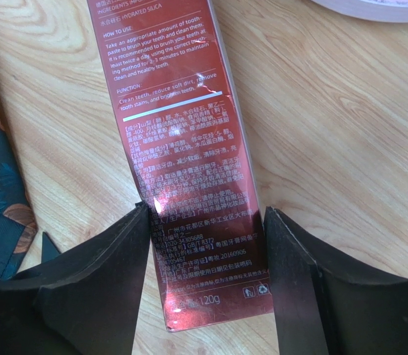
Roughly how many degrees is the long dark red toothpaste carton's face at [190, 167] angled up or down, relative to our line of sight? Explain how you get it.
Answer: Normal (right, down, forward): (-0.12, 0.01, -0.99)
Result: Up by 1 degree
